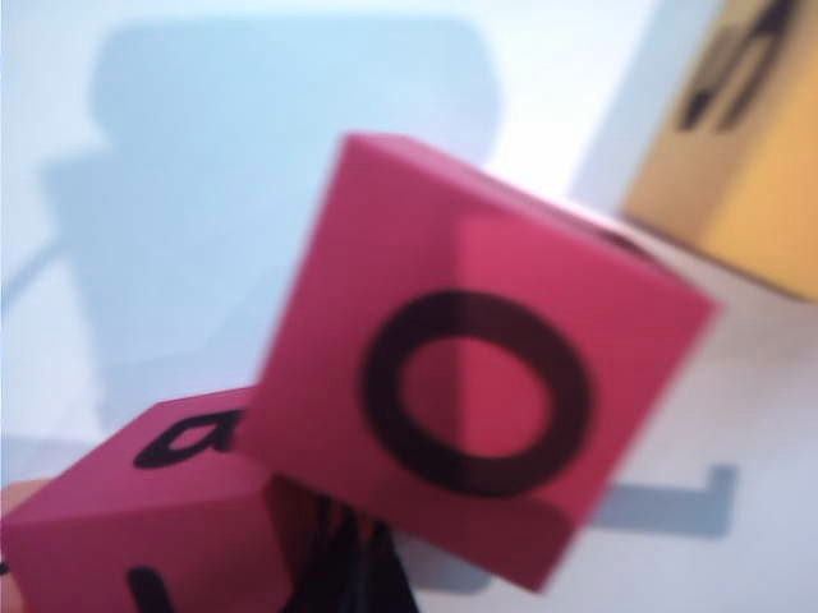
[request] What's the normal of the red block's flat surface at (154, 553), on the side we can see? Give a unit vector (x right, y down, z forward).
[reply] x=-0.19, y=0.22, z=-0.96
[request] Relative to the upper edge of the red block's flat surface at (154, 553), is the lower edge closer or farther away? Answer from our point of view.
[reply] farther away
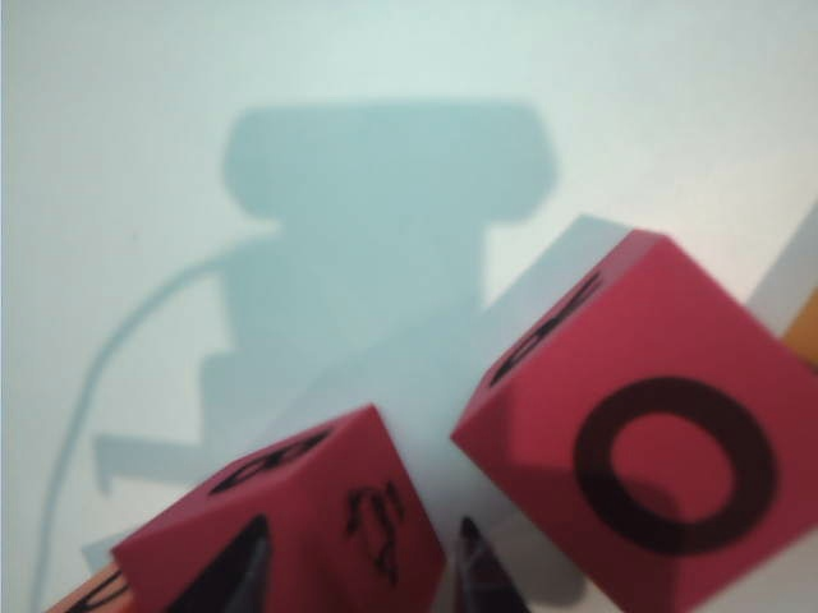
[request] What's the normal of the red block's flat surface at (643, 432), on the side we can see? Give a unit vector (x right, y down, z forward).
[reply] x=-0.28, y=0.16, z=-0.95
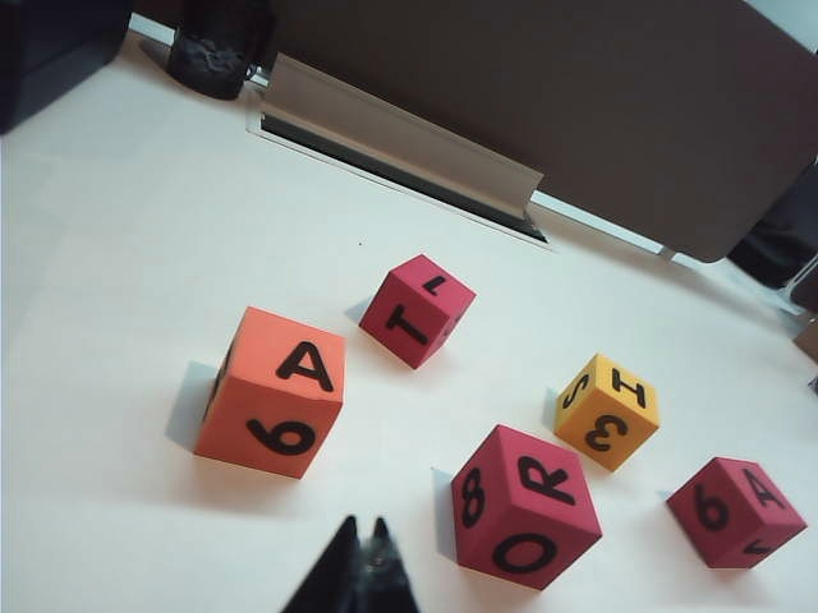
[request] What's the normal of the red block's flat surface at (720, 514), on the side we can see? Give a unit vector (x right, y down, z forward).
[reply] x=-0.86, y=-0.23, z=-0.45
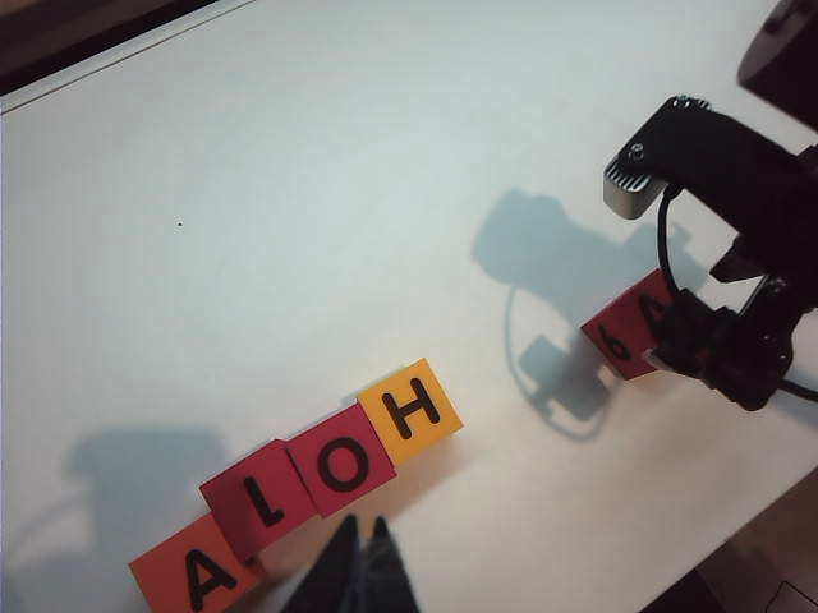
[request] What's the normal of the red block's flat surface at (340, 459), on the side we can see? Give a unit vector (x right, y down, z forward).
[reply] x=0.05, y=-0.28, z=-0.96
